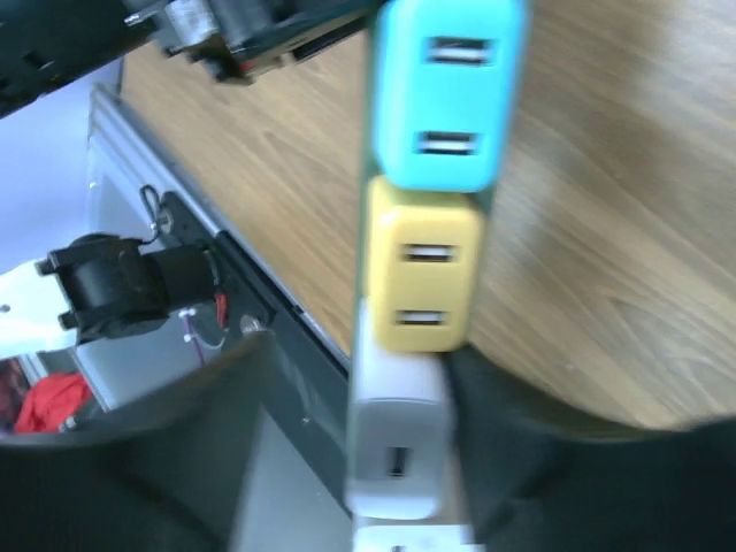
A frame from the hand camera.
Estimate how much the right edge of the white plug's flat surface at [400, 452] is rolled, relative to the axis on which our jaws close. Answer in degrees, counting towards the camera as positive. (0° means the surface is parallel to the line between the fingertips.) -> 5
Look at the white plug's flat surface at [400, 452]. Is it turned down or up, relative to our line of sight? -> Down
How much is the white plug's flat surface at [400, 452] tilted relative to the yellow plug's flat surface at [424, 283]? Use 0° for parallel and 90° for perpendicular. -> 5 degrees
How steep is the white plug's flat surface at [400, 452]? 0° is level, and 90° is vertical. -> 35 degrees
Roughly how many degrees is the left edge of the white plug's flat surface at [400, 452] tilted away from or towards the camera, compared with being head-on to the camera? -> Away by 3 degrees
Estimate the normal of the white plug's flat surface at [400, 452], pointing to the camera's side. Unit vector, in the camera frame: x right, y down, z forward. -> x=-0.09, y=0.41, z=-0.91
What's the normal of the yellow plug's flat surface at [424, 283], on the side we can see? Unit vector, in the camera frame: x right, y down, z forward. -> x=-0.06, y=0.48, z=-0.87
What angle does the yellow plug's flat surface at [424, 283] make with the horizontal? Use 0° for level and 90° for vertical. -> 37 degrees
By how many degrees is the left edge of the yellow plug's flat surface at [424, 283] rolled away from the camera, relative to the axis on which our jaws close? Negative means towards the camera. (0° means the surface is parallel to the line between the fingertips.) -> 3
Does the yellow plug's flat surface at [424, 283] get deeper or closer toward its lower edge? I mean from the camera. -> Deeper
